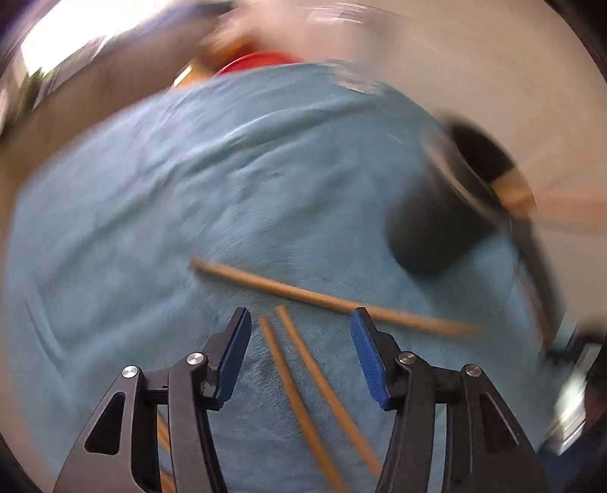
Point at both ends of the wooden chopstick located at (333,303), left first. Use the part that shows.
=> (190,261) and (477,332)
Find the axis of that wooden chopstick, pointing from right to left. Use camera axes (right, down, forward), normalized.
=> (-0.96, -0.26, 0.01)
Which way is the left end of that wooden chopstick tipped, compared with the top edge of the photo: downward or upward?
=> Upward.
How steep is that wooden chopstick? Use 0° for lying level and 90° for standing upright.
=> 0°.
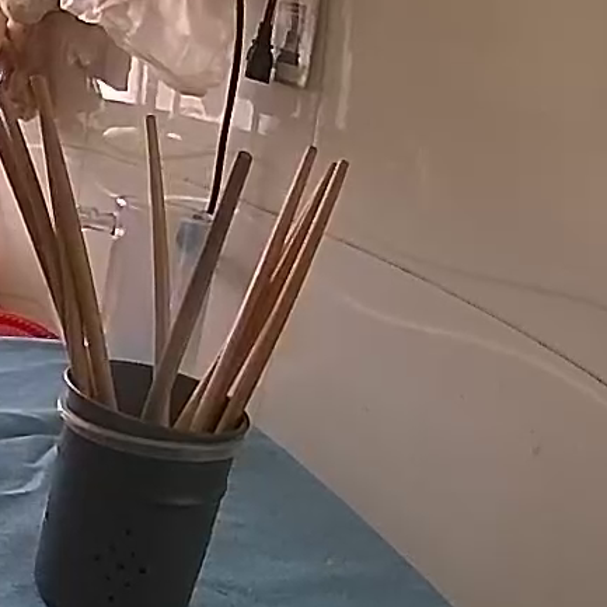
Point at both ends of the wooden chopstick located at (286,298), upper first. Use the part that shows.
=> (342,160) and (223,435)
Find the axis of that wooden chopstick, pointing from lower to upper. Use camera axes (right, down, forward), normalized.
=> (0.42, -0.86, 0.28)
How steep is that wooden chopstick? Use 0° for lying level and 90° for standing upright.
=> 63°.
